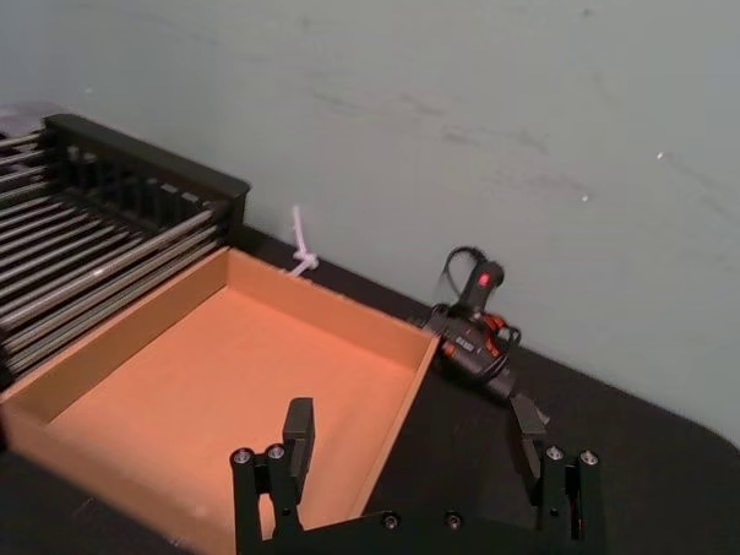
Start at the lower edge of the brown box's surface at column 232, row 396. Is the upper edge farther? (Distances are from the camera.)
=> yes
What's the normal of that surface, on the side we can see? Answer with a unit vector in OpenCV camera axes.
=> [0.20, -0.81, -0.55]
